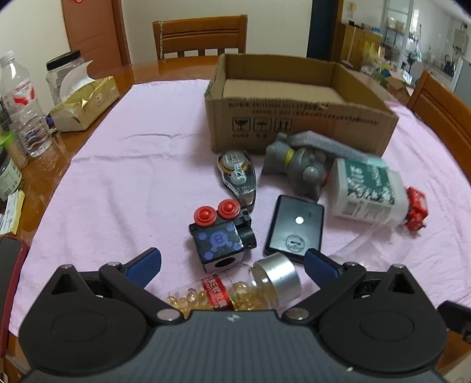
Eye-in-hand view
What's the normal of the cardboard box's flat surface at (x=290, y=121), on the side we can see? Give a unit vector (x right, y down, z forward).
[0.00, 0.76, -0.65]
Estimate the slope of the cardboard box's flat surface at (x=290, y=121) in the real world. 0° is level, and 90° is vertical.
90 degrees
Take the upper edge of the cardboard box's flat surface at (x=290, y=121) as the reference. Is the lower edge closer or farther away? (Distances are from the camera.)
farther away
